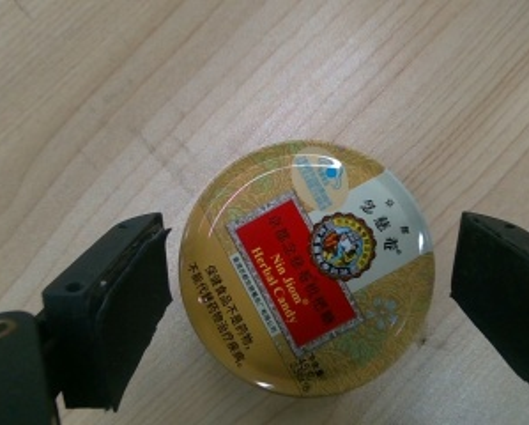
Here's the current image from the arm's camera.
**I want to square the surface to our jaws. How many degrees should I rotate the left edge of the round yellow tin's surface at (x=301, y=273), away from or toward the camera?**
Turn it 2° toward the camera

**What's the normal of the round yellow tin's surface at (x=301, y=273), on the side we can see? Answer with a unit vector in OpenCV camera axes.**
[-0.04, -0.15, -0.99]

